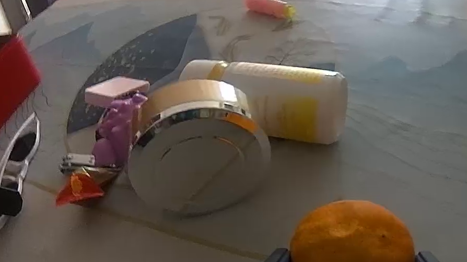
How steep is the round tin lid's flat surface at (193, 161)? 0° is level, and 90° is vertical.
82 degrees

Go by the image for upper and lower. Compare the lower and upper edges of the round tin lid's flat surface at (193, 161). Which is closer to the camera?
upper

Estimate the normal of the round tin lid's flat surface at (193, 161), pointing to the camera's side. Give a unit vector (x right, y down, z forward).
(0.11, 0.55, -0.83)

